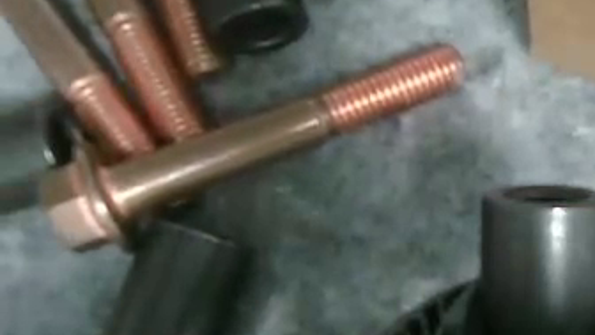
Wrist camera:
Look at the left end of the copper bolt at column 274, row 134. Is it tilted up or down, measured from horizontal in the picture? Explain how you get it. Ends: left column 52, row 222; right column 462, row 61
Result: Down.
